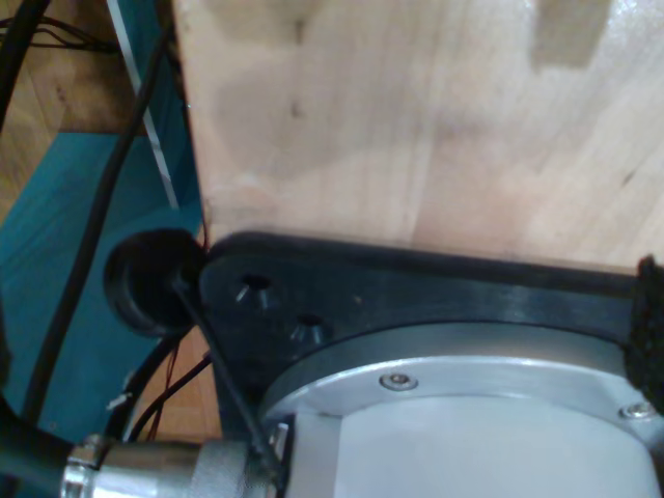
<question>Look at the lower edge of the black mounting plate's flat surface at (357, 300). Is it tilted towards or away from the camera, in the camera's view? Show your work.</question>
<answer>Normal (right, down, forward): x=-0.11, y=0.73, z=-0.68
Result: Away from the camera</answer>
